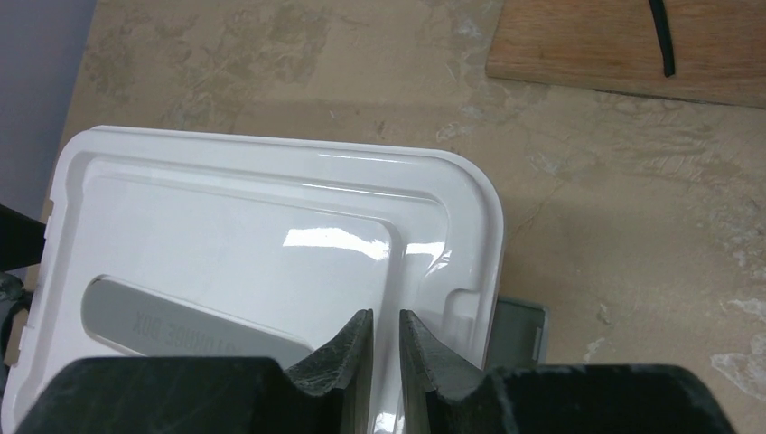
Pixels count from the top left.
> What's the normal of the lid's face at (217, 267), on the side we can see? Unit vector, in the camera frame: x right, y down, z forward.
(-0.39, -0.16, -0.91)
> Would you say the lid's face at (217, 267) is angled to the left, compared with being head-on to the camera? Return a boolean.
true
